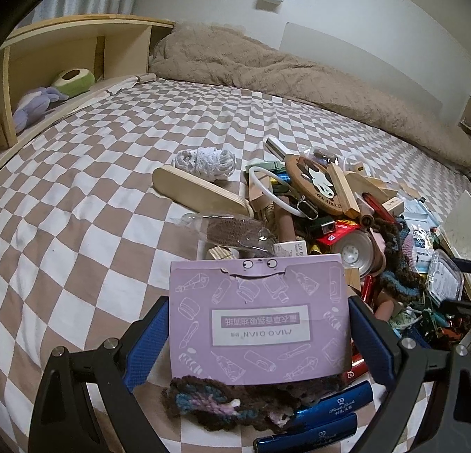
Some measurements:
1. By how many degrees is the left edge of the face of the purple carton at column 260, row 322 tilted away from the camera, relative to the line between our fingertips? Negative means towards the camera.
1
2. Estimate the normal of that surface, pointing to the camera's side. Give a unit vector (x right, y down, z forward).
[-0.09, -0.44, -0.89]
